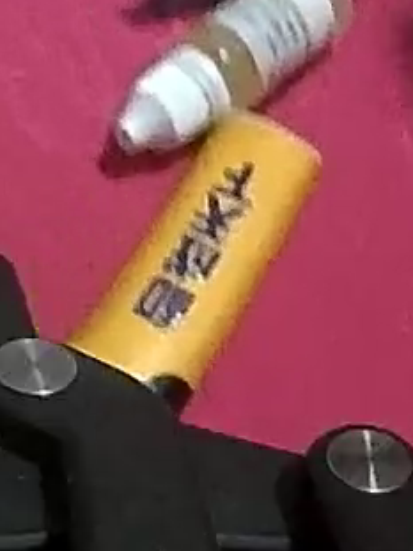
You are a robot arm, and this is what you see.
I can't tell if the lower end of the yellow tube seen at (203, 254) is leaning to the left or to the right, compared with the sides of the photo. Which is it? left
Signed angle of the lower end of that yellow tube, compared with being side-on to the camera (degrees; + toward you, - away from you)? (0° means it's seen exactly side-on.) 31
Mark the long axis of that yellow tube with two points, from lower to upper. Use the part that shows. (122, 379) and (279, 125)
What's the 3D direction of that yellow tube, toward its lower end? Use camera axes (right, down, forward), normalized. [-0.45, 0.75, -0.49]
